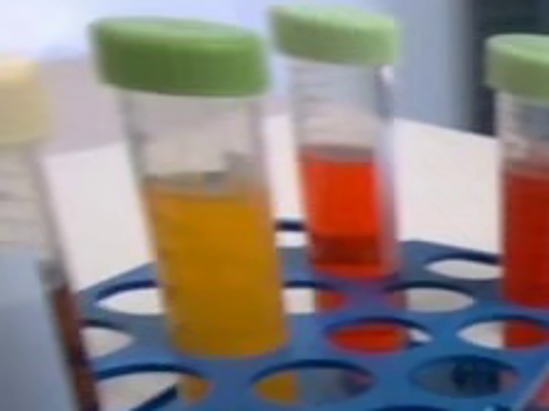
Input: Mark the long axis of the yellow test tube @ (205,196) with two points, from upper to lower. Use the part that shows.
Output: (177,19) and (231,357)
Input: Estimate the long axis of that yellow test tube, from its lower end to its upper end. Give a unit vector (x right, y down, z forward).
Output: (-0.05, -0.96, -0.27)
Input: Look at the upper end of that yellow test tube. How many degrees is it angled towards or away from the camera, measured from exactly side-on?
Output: Towards by 16 deg
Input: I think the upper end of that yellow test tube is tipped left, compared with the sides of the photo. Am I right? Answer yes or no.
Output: Yes
